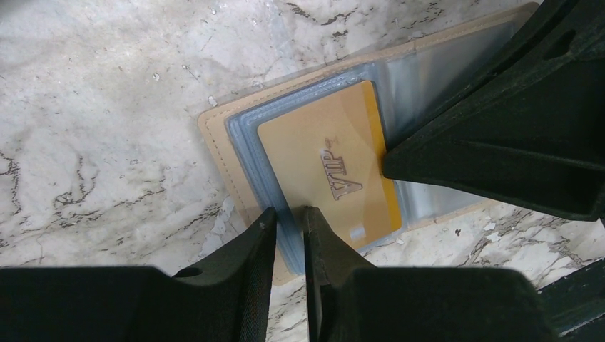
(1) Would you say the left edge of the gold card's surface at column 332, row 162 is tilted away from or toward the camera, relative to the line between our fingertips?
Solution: toward
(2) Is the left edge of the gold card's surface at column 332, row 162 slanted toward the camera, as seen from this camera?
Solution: yes
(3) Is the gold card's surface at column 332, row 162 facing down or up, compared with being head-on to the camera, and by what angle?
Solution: 17 degrees down
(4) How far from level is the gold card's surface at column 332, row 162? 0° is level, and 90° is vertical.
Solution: 4 degrees
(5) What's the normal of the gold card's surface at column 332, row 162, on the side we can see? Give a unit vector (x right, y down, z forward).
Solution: x=0.19, y=0.30, z=-0.93
